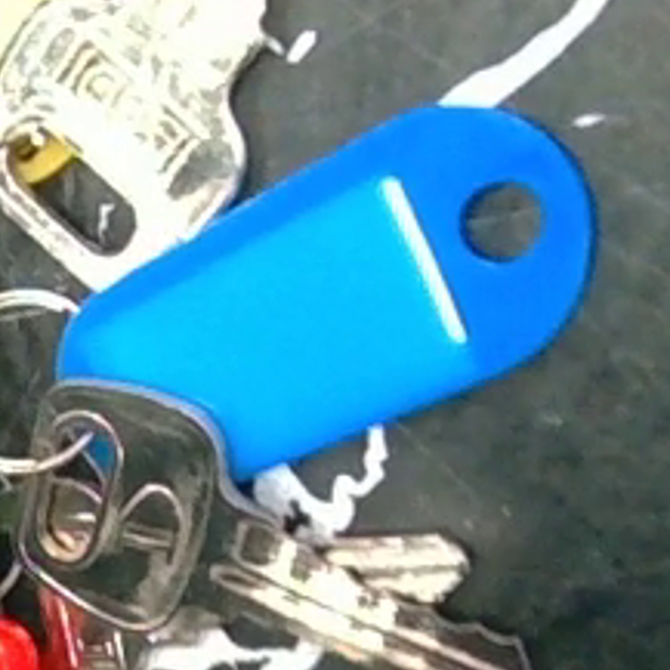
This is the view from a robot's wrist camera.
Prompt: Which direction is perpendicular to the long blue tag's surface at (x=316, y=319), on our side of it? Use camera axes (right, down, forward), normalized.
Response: (-0.31, 0.17, -0.93)

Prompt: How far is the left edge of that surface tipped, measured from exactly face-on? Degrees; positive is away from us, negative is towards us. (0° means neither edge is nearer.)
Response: 19

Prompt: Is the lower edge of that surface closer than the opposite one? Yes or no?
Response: no

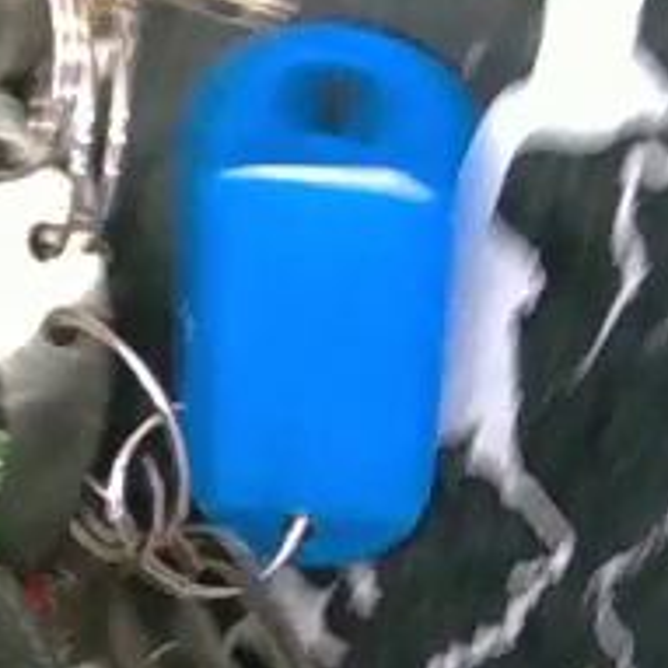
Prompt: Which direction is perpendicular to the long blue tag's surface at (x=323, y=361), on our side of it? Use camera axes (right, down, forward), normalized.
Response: (-0.16, 0.41, -0.90)

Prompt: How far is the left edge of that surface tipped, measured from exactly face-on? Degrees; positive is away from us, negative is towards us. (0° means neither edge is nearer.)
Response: 11

